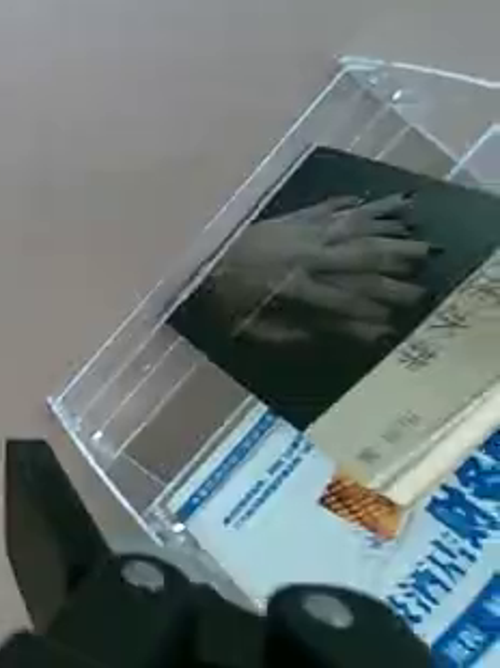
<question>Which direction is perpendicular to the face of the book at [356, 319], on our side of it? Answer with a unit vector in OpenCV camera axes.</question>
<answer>x=-0.55, y=-0.54, z=-0.63</answer>
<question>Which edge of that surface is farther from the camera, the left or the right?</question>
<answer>left</answer>
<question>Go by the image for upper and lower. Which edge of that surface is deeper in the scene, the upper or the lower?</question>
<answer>upper</answer>
